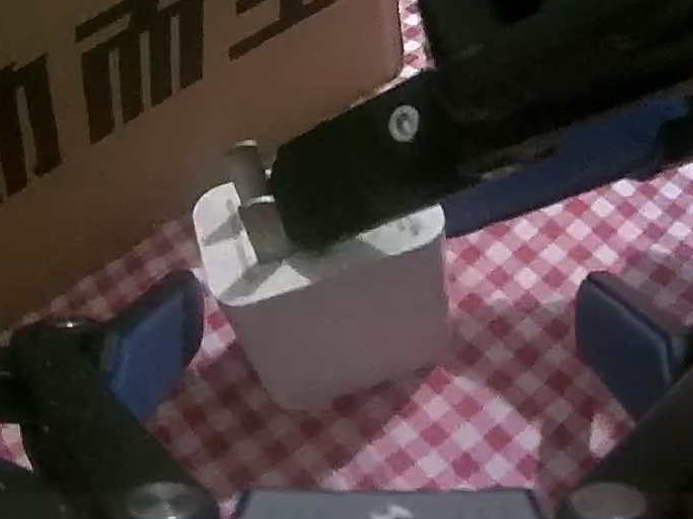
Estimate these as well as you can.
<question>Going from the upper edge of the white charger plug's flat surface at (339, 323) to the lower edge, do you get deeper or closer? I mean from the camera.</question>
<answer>deeper</answer>
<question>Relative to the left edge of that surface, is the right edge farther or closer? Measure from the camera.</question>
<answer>farther</answer>
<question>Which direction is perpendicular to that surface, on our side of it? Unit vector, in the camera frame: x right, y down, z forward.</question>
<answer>x=0.25, y=0.79, z=-0.55</answer>
